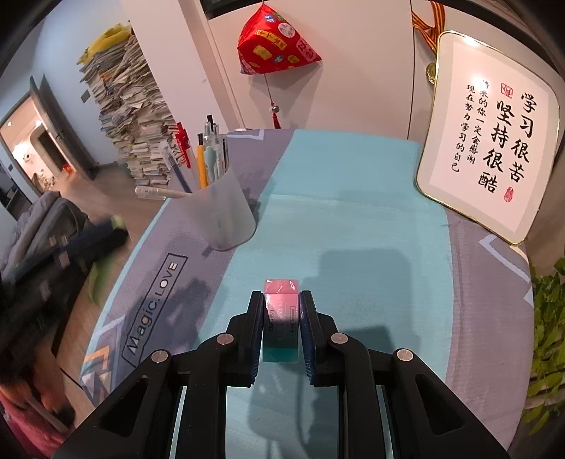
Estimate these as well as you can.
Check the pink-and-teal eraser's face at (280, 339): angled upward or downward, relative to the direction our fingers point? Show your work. Normal (right, down, forward): [0.02, -0.17, -0.99]
Fingers: [-0.01, -0.20, 0.98]
Result: up
